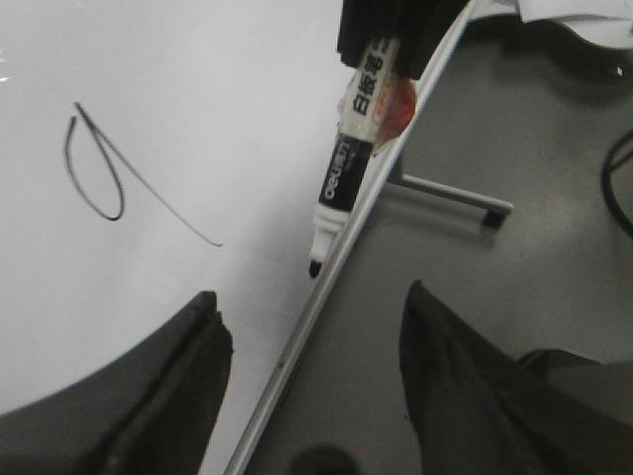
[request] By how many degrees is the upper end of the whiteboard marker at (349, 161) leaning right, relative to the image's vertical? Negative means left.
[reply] 18
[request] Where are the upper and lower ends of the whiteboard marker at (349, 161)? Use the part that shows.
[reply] (389, 37) and (311, 276)
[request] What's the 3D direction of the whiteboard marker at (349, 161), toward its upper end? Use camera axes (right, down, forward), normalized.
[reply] [0.30, -0.92, -0.25]
